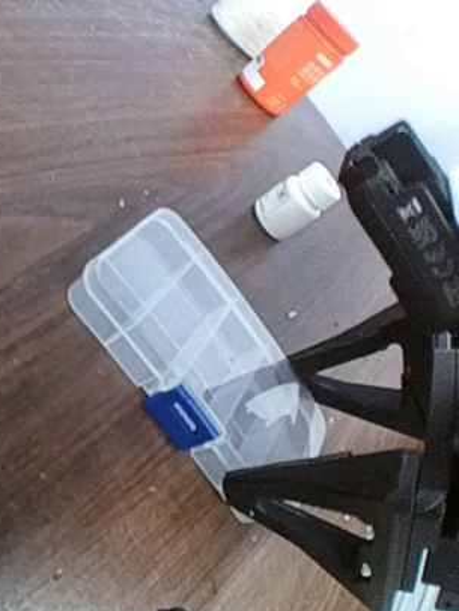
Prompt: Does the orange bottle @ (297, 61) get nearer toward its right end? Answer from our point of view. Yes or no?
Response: Yes.

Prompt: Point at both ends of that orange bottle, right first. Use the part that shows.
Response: (339, 22) and (256, 100)

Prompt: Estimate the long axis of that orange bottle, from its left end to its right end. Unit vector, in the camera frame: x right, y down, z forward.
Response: (0.72, -0.43, -0.55)

